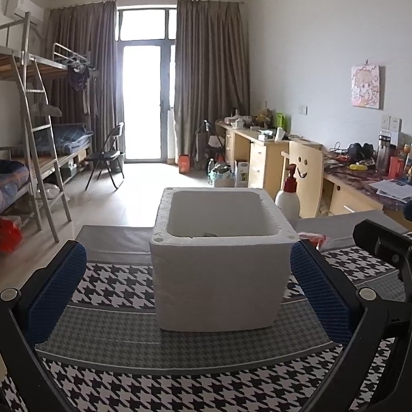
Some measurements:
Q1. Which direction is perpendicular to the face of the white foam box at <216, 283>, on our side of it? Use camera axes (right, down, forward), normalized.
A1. x=0.06, y=0.43, z=-0.90

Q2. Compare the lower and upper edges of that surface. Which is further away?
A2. The lower edge

